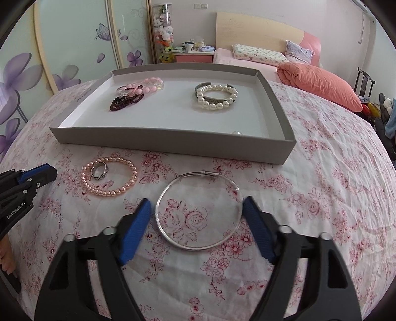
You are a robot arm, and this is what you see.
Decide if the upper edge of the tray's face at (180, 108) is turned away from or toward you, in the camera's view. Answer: away from me
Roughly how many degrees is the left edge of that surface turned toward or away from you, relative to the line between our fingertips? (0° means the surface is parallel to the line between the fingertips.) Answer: away from me by 1 degree
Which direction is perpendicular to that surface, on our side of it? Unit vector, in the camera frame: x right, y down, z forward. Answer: [-0.02, -0.59, -0.81]
